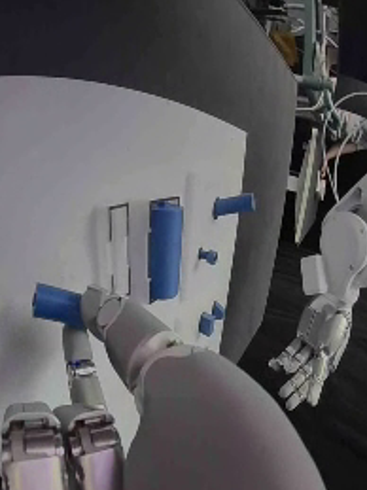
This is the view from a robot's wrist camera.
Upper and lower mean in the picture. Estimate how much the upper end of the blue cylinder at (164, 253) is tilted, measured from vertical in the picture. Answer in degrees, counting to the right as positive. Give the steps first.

Ends: upper (167, 202); lower (161, 302)
Result: 4

